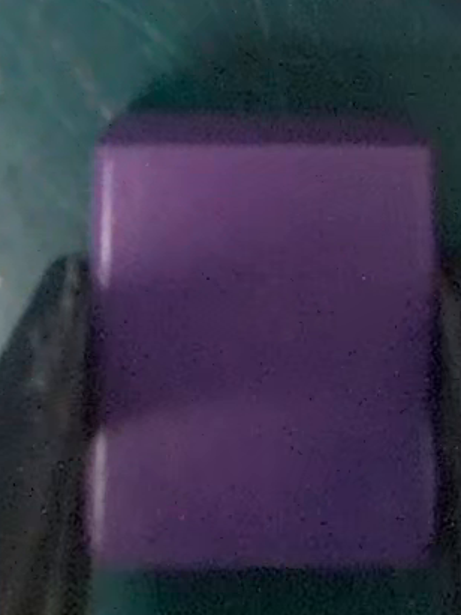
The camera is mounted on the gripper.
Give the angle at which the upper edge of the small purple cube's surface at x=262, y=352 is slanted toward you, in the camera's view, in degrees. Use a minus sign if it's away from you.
20
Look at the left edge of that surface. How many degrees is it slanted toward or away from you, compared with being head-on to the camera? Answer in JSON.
{"direction": "toward", "degrees": 2}
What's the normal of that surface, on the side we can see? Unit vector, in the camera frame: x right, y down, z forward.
(0.01, 0.31, -0.95)
